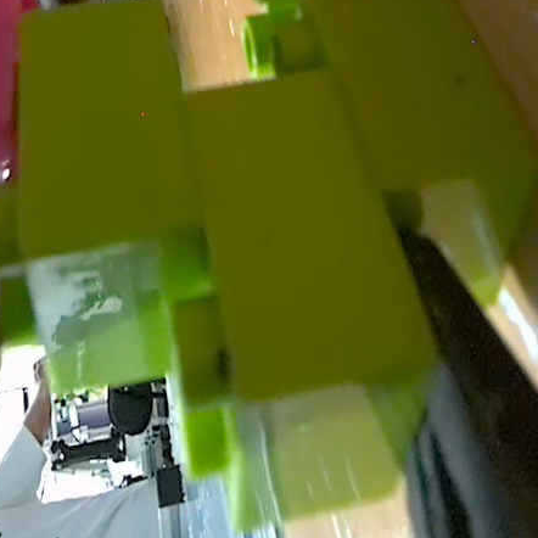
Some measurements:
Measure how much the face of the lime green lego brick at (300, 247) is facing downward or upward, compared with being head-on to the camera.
up by 25 deg
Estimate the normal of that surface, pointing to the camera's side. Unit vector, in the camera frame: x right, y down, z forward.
(0.03, -0.41, -0.91)
